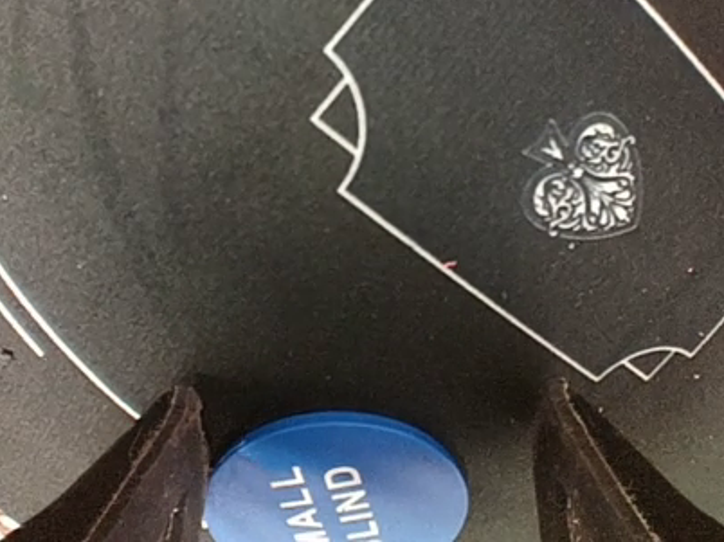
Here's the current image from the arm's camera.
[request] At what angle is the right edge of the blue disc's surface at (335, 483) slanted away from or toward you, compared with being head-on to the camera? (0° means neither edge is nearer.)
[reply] away by 2°
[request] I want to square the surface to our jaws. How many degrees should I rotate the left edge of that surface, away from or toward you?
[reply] turn it away from me by 5°
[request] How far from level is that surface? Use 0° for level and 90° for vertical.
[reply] 4°
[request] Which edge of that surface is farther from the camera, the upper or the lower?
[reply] lower
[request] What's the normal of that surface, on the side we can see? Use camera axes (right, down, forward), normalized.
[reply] (0.06, 0.38, -0.92)
